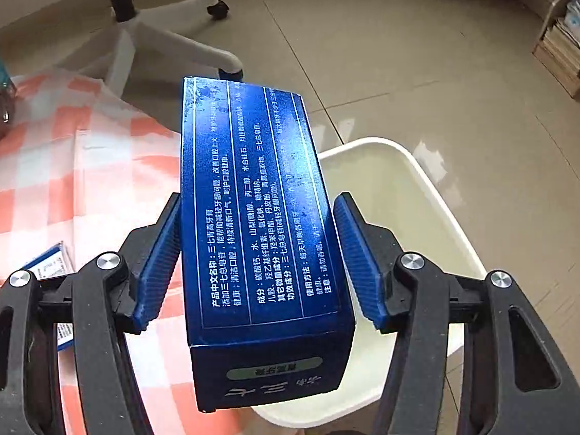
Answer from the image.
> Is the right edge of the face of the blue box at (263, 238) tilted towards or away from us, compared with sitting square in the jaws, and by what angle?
Away by 12 deg
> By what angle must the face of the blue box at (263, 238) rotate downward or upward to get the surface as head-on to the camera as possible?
Turn it down by 21 deg
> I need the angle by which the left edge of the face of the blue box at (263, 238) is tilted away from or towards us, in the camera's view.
Towards by 13 deg
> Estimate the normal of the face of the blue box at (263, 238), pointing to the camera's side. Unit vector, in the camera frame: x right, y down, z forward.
[0.29, -0.41, -0.87]
